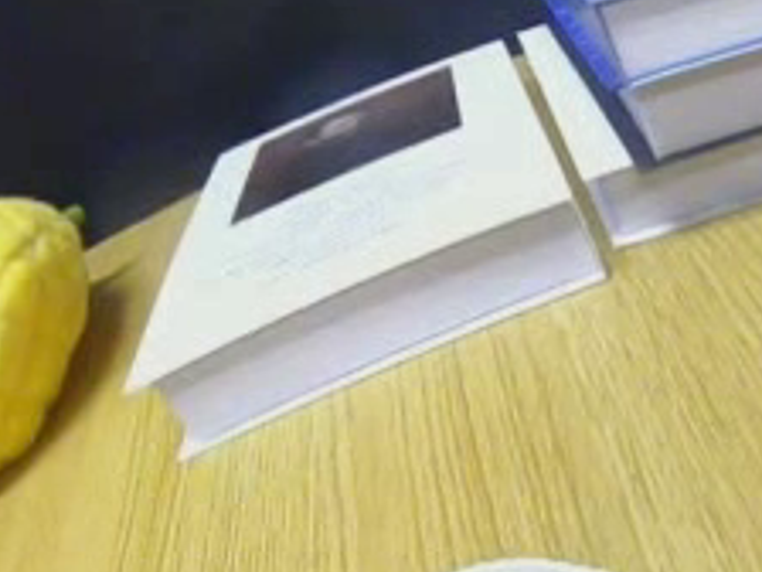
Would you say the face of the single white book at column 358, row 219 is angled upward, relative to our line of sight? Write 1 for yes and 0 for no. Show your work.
Normal (right, down, forward): (-0.45, -0.80, -0.41)
Result: 1
